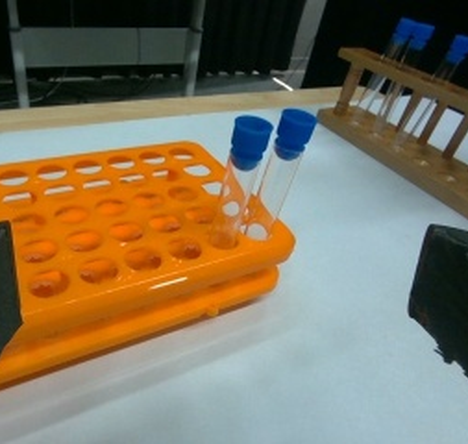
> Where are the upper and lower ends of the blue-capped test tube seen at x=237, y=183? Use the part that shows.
x=255, y=116 and x=220, y=248
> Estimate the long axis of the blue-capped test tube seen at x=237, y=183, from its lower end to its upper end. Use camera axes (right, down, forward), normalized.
(0.20, -0.71, -0.67)
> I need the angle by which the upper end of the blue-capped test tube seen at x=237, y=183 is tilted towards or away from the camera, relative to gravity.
7 deg towards.
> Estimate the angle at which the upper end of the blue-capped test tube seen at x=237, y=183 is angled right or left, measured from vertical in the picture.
15 deg right.
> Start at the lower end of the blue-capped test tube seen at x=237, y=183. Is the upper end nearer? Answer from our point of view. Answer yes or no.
Yes.
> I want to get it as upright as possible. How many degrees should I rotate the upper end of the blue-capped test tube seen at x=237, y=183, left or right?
Turn it 1 deg left.
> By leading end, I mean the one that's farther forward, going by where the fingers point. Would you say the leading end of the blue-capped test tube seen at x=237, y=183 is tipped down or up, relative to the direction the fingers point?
Down.
